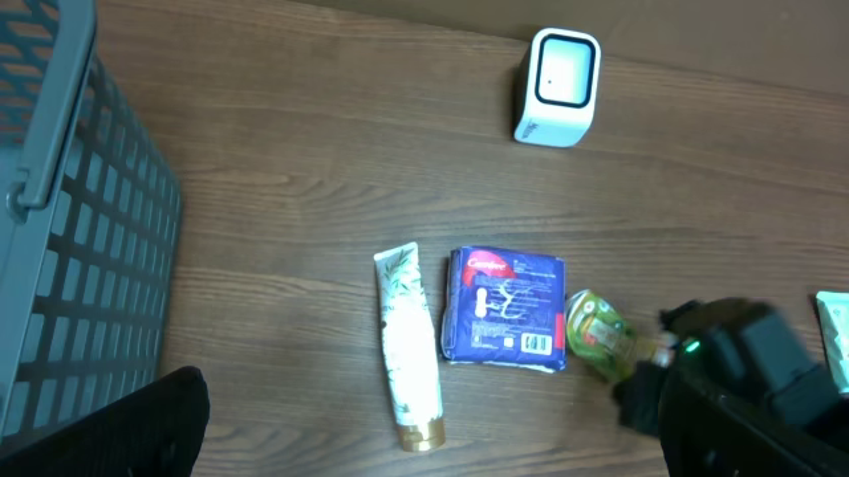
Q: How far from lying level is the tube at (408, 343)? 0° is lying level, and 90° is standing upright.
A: 3 degrees.
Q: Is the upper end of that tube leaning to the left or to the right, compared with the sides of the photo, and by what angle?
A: Left by 9 degrees.
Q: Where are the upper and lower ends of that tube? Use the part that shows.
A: (394, 245) and (425, 450)
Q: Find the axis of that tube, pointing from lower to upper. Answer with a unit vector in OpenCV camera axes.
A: x=-0.16, y=-0.97, z=0.17
